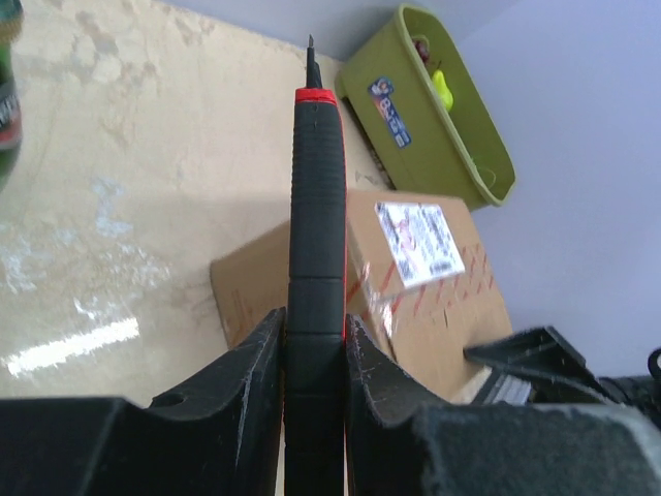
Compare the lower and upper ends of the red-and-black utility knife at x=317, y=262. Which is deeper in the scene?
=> The upper end.
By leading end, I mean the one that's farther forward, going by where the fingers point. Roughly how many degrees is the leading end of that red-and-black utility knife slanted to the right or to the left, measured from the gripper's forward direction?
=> 0 deg.
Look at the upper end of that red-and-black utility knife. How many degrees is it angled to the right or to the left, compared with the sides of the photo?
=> 0 deg.
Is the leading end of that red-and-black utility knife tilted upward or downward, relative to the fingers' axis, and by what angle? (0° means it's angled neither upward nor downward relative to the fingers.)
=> 34 deg upward.
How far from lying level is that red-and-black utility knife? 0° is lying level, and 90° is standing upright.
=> 14 deg.
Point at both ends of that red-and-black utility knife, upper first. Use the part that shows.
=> x=319, y=36 and x=317, y=495
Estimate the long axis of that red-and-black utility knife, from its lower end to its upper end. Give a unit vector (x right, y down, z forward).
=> (0.00, -0.99, 0.14)
